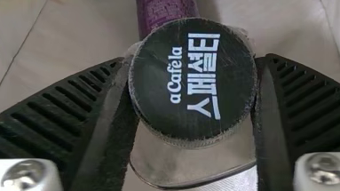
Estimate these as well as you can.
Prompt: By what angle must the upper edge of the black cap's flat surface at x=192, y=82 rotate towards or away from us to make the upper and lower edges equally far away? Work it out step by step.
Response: Normal (right, down, forward): (-0.10, 0.00, -0.99)
Result: Turn it towards us by 2°.

